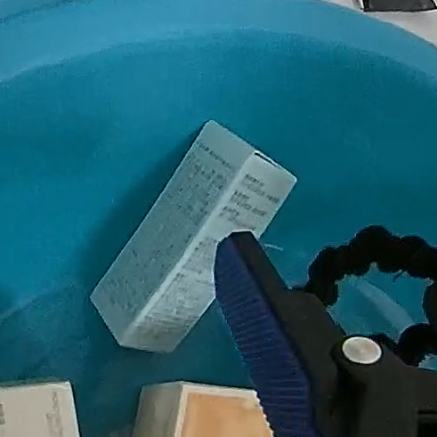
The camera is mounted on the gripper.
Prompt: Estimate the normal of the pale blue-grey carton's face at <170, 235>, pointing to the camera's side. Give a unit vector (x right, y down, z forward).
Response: (-0.57, -0.15, -0.80)

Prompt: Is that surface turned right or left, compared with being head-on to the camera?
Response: Left.

